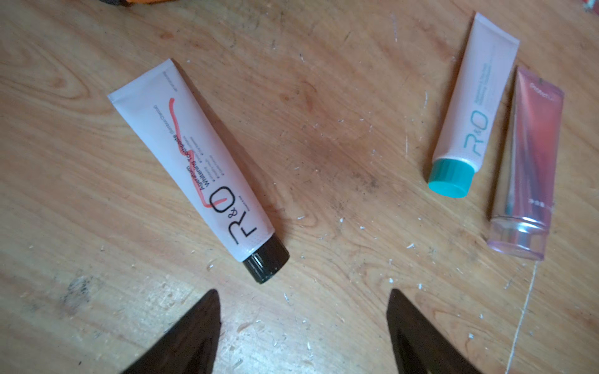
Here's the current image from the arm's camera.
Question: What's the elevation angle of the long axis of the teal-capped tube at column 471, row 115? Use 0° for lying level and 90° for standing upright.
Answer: 8°

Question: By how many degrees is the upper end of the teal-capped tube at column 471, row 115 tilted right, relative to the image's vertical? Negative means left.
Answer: 17

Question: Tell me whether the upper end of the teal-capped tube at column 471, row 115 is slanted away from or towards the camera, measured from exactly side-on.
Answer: Away from the camera

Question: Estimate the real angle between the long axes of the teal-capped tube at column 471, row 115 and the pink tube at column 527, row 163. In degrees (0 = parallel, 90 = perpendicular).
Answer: 4°

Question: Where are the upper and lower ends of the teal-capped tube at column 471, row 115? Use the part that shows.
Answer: column 503, row 9 and column 446, row 196

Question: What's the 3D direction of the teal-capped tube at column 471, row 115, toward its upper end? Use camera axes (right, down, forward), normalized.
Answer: [0.46, -0.86, 0.22]

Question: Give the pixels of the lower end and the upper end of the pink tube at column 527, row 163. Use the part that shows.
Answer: column 517, row 256 and column 537, row 62

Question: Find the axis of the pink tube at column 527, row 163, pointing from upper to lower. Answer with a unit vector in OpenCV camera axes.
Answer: [-0.40, 0.88, -0.26]

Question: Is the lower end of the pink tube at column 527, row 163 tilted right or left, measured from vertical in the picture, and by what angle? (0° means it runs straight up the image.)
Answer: 6° left

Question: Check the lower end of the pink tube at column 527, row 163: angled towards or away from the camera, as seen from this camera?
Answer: Towards the camera

